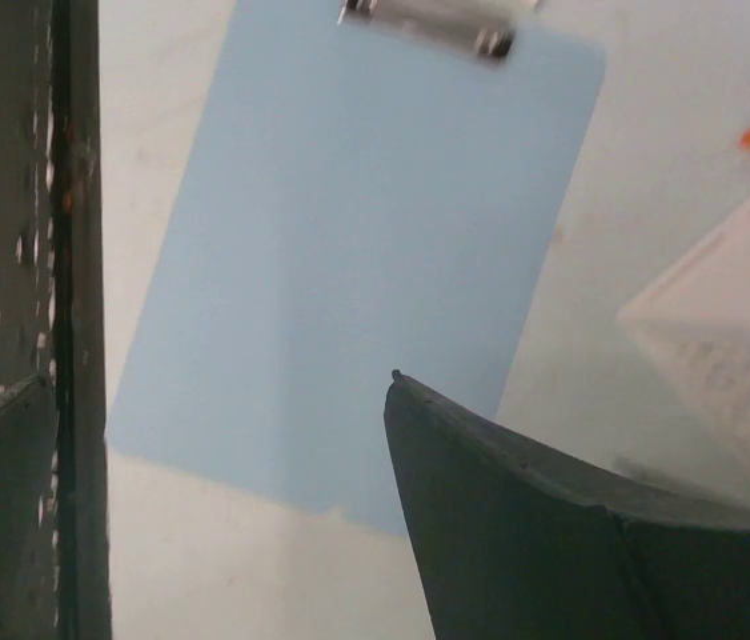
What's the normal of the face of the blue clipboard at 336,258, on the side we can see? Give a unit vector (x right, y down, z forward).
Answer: x=0.27, y=0.03, z=-0.96
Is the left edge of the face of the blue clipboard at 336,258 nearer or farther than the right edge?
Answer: Nearer
